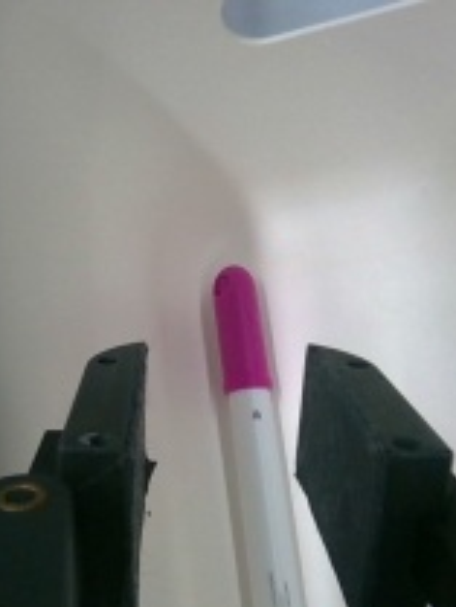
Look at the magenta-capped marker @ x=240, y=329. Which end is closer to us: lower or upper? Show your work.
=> Ends: upper x=231, y=267; lower x=248, y=390
Axis, lower to upper (right, down, forward): [-0.13, -0.94, 0.31]
Result: lower
